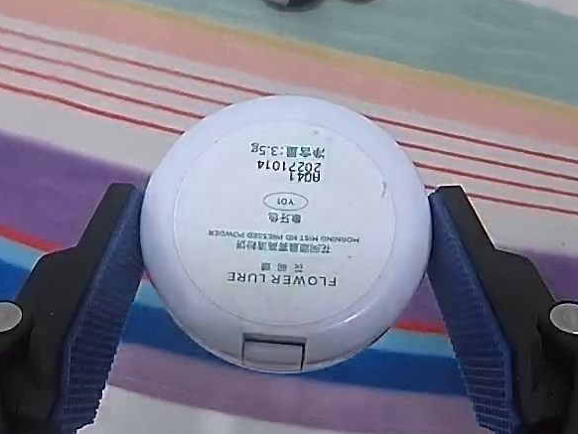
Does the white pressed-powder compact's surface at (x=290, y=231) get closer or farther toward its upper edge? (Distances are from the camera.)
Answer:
farther
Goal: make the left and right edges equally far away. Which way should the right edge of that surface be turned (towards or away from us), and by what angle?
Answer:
turn it 4 deg towards us
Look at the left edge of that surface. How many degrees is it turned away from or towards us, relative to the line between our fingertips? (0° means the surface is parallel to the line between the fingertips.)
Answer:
2 deg towards
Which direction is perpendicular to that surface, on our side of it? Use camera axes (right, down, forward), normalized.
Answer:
[0.07, -0.31, -0.95]
